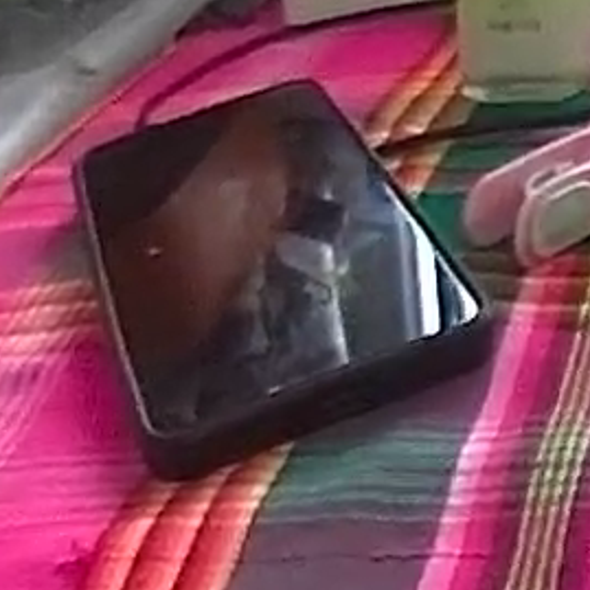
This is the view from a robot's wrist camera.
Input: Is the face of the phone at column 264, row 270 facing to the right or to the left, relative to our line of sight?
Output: to the left
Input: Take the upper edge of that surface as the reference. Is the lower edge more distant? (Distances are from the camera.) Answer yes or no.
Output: no
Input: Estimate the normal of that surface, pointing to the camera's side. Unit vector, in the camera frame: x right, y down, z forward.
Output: [-0.17, -0.85, -0.50]
